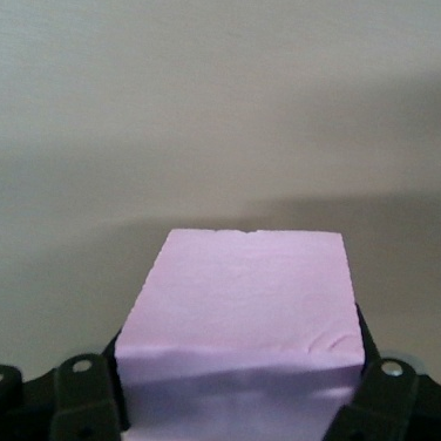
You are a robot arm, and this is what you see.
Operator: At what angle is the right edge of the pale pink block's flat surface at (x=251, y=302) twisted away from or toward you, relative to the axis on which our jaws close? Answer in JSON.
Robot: {"direction": "away", "degrees": 2}
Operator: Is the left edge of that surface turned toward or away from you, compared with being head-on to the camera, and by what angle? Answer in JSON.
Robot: {"direction": "none", "degrees": 0}
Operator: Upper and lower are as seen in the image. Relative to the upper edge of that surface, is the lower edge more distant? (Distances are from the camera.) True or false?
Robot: false
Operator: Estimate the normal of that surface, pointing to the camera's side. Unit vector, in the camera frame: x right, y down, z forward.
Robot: x=-0.03, y=-0.88, z=-0.48
